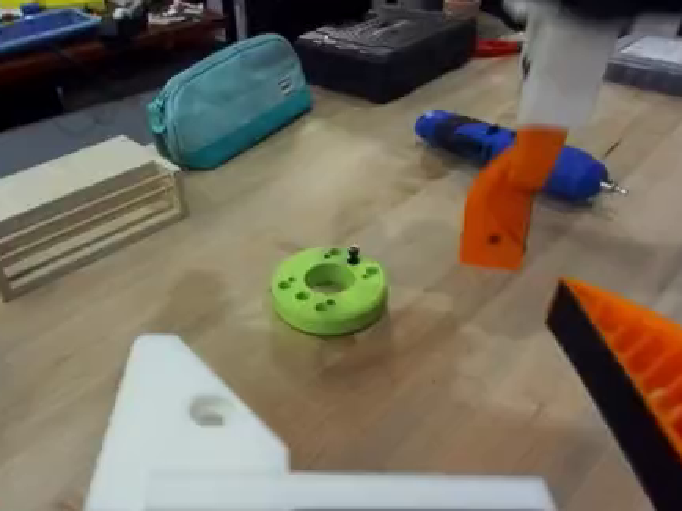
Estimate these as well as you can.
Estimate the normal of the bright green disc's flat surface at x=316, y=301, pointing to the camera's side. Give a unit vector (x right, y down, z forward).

x=-0.01, y=-0.80, z=-0.60

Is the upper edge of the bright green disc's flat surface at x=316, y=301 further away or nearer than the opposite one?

further away

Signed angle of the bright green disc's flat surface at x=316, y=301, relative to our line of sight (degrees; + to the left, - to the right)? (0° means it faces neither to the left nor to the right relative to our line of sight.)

3

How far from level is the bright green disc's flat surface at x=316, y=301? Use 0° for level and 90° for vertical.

1 degree

